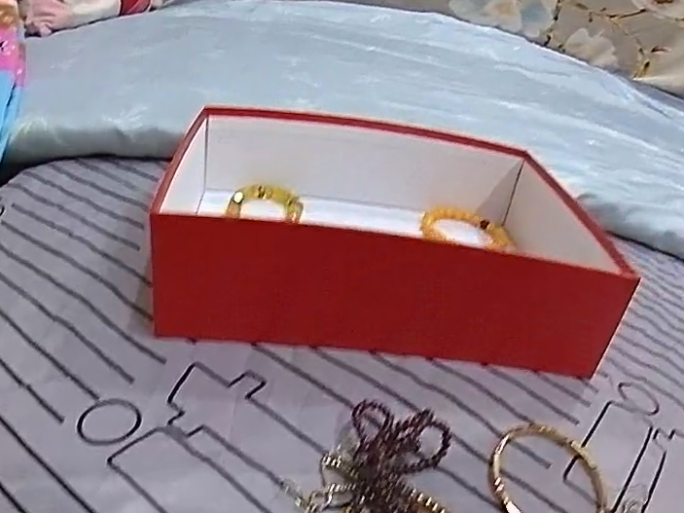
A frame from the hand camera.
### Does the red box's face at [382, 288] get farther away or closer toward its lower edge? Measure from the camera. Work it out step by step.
Normal (right, down, forward): (0.06, 0.51, -0.86)
Result: Farther away

